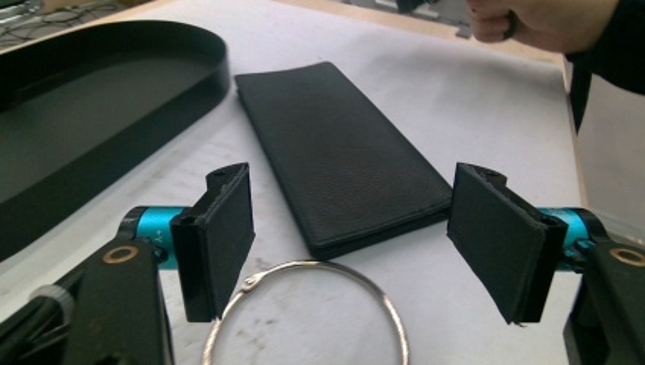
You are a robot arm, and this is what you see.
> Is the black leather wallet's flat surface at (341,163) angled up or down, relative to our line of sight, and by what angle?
47° up
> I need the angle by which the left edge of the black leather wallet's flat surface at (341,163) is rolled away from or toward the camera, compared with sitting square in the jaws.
2° toward
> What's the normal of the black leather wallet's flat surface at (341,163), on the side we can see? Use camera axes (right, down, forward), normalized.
(0.03, -0.69, -0.72)
